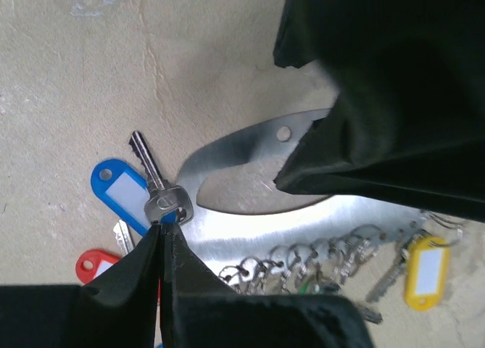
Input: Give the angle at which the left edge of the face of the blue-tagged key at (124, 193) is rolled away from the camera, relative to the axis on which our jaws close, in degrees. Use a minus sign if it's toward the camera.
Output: -2
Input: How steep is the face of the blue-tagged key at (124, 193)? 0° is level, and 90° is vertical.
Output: 1°
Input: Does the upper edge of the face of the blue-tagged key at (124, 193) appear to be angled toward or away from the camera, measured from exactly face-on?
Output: toward the camera
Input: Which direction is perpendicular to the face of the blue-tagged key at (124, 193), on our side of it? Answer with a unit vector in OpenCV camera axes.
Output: [0.23, 0.19, -0.95]
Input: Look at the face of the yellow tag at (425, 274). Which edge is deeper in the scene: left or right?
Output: the right edge
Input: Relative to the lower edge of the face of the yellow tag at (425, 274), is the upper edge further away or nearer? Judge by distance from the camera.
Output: nearer
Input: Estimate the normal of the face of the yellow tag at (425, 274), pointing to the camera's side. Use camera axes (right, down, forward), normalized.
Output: [0.27, 0.23, -0.93]
